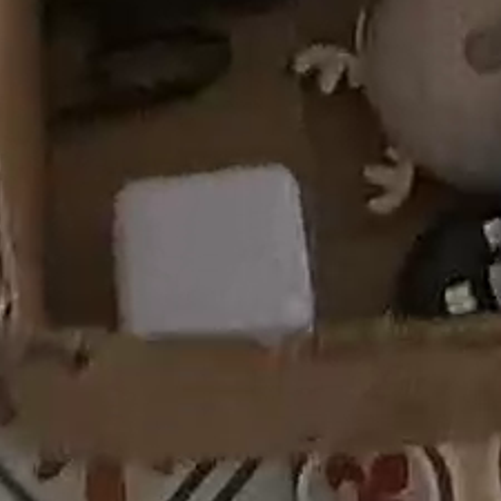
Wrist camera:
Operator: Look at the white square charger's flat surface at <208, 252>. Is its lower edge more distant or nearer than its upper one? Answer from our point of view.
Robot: Nearer.
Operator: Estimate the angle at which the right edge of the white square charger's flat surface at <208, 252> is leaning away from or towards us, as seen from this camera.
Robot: 3° towards.
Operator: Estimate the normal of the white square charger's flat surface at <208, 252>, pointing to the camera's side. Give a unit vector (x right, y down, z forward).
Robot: (-0.03, -0.20, -0.98)
